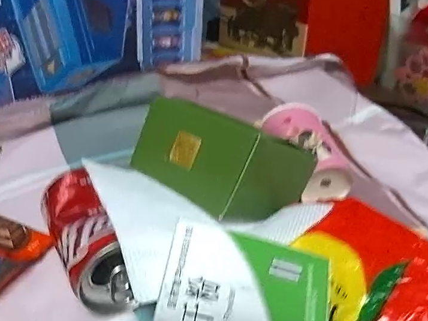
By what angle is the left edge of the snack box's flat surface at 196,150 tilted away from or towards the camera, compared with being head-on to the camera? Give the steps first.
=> Normal (right, down, forward): [-0.57, -0.14, -0.81]
Result: away by 38 degrees
